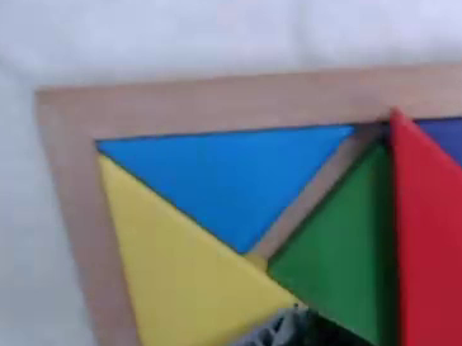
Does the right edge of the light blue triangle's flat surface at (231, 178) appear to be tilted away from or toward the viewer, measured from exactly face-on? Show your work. Normal (right, down, forward): x=-0.16, y=0.26, z=-0.95
Result: Toward.
